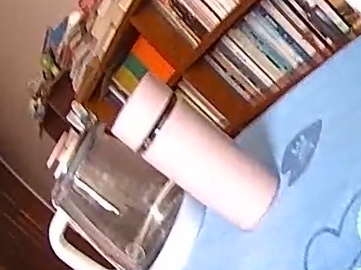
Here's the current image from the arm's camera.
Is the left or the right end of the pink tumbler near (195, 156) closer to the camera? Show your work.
Ends: right (265, 212); left (129, 96)
Axis, left to right (right, down, forward): x=0.78, y=0.61, z=0.14
Result: left

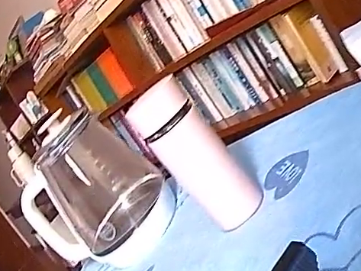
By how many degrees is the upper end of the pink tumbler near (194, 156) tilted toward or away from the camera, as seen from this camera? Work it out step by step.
Ends: upper (142, 93); lower (250, 216)
Axis, lower to upper (right, down, forward): x=-0.66, y=-0.72, z=-0.21
Result: toward by 16°

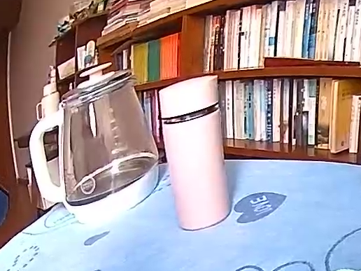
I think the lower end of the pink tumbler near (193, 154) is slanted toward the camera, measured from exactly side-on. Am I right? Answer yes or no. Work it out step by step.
Ends: lower (208, 227); upper (184, 80)
Axis, upper to lower (right, down, forward): x=0.23, y=0.95, z=0.19
Result: no

